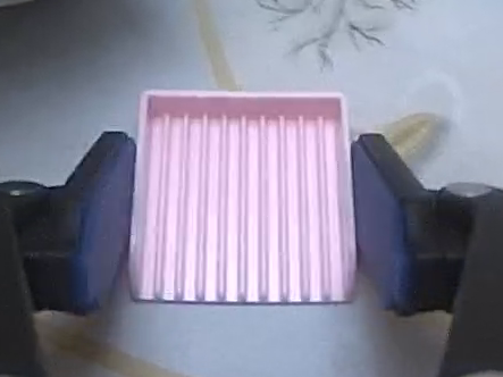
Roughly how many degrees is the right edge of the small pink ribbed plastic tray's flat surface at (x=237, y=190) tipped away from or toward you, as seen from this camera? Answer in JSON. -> {"direction": "toward", "degrees": 2}
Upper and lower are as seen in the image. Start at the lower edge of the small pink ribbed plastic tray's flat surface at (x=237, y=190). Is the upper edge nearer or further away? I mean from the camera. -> Further away.
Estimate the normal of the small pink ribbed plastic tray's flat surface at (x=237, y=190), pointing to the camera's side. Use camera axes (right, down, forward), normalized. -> (-0.02, -0.28, -0.96)
